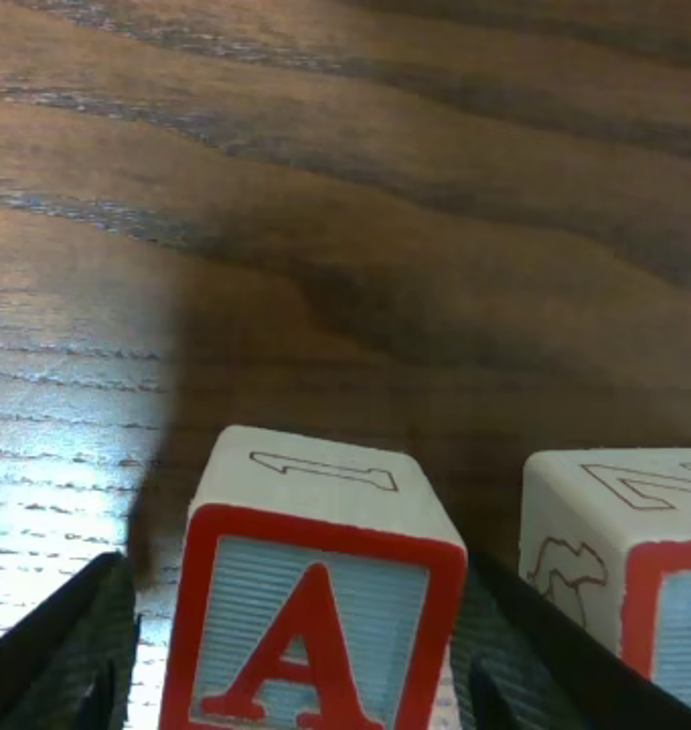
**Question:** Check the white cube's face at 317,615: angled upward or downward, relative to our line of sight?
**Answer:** Down

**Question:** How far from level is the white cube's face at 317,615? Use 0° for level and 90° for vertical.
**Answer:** 2°

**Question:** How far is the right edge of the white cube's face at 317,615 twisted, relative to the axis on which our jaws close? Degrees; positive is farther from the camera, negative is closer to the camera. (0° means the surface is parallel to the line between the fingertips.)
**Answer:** 0

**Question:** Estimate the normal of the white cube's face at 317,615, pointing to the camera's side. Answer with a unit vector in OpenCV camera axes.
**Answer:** (0.08, 0.13, -0.99)

